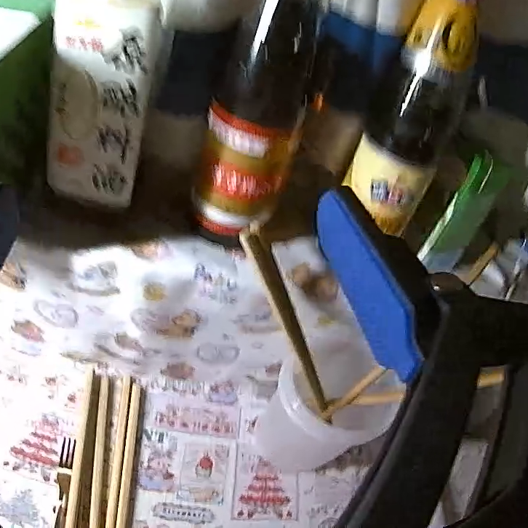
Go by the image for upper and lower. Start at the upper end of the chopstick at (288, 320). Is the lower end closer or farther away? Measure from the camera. farther away
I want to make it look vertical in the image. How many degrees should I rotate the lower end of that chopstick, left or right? turn it left by 23°
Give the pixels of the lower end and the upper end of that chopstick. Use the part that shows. (325, 410) and (249, 227)
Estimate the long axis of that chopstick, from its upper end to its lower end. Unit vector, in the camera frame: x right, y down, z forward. (0.35, 0.82, 0.46)
